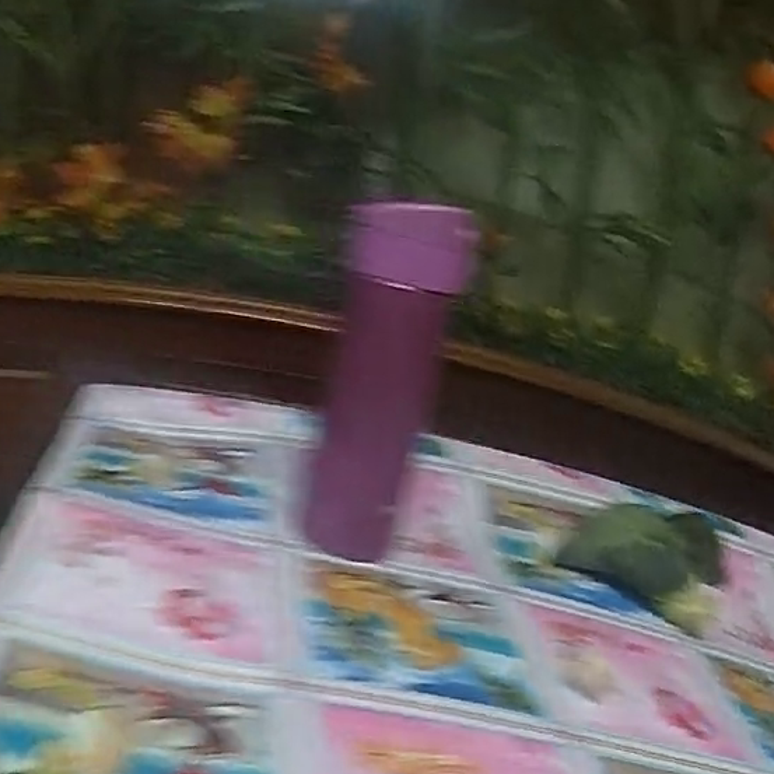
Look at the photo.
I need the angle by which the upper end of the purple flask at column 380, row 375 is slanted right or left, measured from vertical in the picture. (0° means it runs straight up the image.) Right by 13 degrees
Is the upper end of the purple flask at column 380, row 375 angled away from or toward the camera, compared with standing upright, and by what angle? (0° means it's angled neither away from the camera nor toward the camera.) Toward by 3 degrees
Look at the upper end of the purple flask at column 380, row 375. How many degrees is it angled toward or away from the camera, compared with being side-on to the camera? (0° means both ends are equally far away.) Toward by 14 degrees
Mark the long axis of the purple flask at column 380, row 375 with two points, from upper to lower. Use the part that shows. column 416, row 196 and column 336, row 555
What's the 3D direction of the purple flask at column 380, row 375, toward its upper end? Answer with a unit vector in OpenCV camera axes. [0.25, -0.94, -0.25]
